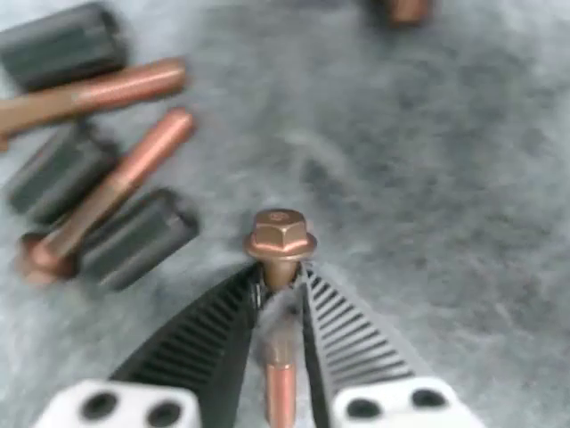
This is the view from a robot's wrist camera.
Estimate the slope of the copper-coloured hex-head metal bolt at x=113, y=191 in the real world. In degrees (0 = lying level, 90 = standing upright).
5°
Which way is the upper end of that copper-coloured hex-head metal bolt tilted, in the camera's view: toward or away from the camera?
toward
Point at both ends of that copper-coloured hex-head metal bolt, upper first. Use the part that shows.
x=189, y=114 and x=26, y=278
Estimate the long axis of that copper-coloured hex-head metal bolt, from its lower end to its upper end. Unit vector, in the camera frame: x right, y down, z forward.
[0.73, -0.66, -0.16]
